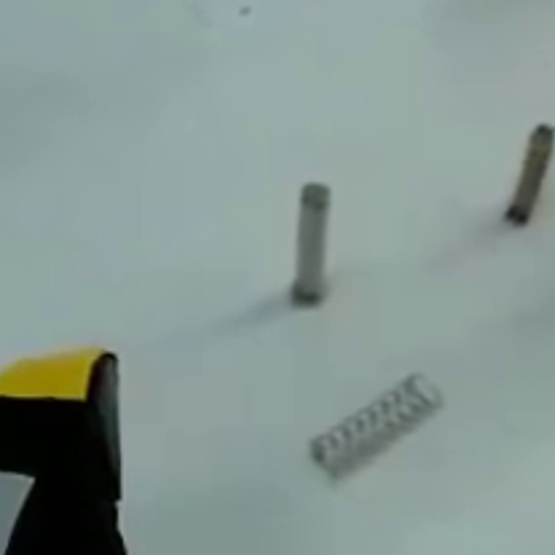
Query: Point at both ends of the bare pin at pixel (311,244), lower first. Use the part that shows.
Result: (308,305) and (315,182)
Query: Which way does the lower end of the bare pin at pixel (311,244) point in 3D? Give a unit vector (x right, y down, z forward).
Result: x=0.00, y=0.68, z=0.73
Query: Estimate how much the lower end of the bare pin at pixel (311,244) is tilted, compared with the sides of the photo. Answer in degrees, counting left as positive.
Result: 3
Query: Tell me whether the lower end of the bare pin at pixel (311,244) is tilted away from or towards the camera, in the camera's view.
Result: Away.
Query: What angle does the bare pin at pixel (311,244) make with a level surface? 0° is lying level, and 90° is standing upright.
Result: 89°.
